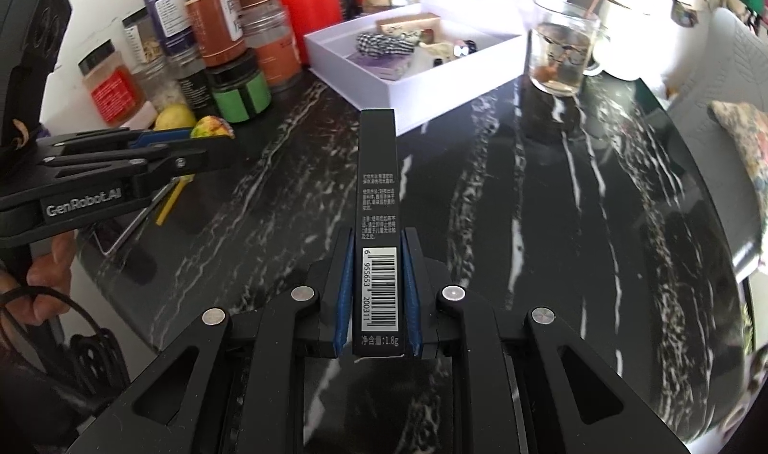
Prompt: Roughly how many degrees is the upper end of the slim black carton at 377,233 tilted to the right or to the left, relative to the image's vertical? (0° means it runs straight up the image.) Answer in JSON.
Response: {"direction": "none", "degrees": 0}

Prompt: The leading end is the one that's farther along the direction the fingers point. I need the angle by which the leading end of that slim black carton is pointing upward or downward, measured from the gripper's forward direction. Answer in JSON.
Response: {"direction": "up", "degrees": 36}

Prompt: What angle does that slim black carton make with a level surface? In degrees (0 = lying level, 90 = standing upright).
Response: 7 degrees

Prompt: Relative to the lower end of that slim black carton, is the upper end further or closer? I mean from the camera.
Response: further

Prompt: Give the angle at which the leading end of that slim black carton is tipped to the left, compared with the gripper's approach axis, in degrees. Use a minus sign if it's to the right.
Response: 0

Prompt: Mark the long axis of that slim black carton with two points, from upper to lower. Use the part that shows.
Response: 377,108 and 378,357

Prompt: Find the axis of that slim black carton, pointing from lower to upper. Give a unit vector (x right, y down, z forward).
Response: (-0.01, -0.90, 0.44)

